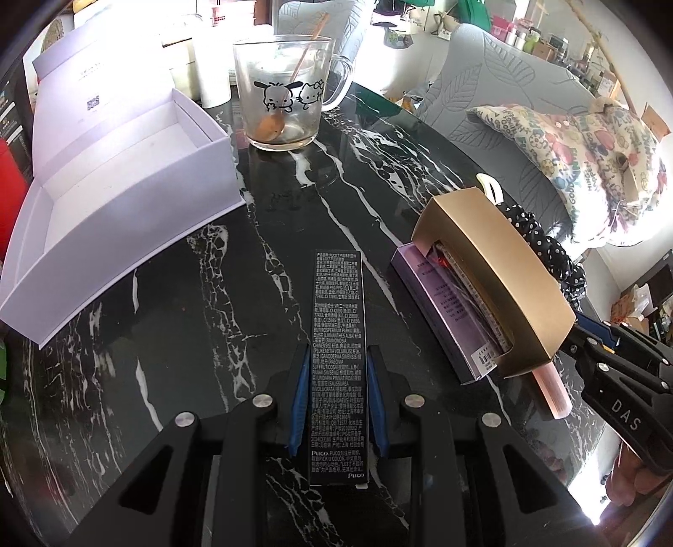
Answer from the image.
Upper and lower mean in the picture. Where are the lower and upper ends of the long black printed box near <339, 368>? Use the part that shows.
<338, 485> and <339, 250>
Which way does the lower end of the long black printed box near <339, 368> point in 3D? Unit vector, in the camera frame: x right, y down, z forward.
x=0.00, y=0.86, z=-0.51
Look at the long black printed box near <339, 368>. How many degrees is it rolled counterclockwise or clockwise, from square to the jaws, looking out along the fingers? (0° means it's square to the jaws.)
CW by 1 degree
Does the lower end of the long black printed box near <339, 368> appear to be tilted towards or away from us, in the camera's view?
towards
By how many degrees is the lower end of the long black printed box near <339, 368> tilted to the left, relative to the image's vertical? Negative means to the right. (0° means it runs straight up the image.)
0
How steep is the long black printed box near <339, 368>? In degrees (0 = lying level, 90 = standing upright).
2 degrees
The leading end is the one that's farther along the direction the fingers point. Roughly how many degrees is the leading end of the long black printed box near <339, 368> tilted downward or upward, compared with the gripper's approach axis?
up by 47 degrees
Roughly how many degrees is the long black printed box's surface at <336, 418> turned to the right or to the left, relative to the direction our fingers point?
left by 1 degree
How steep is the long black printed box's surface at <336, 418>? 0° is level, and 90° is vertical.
7 degrees
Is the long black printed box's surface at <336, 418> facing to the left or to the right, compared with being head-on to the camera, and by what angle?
0 degrees
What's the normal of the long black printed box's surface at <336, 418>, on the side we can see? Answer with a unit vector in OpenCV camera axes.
x=0.00, y=-0.47, z=-0.88
